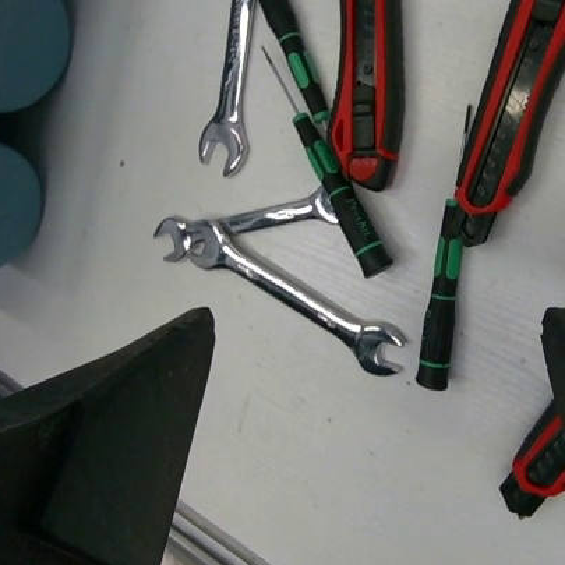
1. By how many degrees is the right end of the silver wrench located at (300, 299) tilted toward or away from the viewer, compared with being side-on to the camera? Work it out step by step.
Ends: right (405, 363); left (193, 233)
Axis, left to right (right, down, forward): [0.77, 0.47, -0.43]
Result: toward the viewer by 24°
